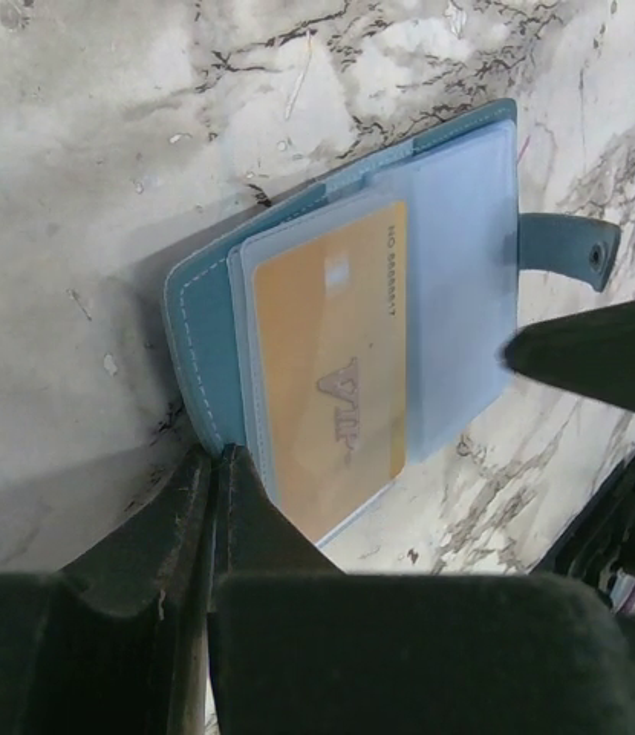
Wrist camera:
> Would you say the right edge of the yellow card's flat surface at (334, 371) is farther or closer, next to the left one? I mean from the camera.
Farther.
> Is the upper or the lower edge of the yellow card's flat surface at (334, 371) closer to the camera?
The upper edge.
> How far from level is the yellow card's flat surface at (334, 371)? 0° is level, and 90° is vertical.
1°.
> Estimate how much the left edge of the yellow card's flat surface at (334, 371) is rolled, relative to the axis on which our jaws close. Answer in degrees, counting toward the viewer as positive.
43
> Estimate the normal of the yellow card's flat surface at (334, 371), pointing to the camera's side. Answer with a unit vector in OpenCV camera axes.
x=0.76, y=0.22, z=-0.61
